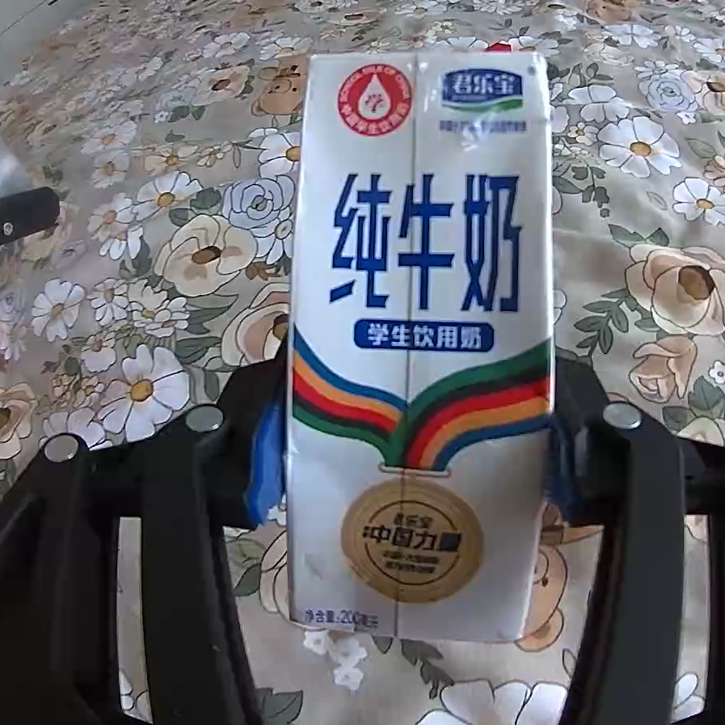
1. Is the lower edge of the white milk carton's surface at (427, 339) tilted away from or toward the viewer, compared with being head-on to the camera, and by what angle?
4 degrees away
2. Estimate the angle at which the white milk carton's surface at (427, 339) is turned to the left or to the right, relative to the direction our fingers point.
8 degrees left
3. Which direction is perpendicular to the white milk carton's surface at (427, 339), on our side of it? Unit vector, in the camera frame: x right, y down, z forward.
(-0.22, 0.12, -0.97)
